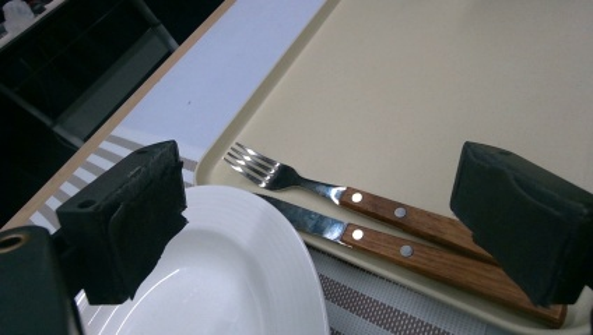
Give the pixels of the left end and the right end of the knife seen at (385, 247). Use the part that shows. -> (255, 201) and (566, 310)
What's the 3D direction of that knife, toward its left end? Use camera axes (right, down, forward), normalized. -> x=-0.75, y=-0.16, z=0.64
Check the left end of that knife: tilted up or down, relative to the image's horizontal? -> Up.
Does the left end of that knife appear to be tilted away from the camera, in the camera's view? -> Yep.
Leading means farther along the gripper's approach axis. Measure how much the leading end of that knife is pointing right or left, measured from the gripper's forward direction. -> Left by 49 degrees.
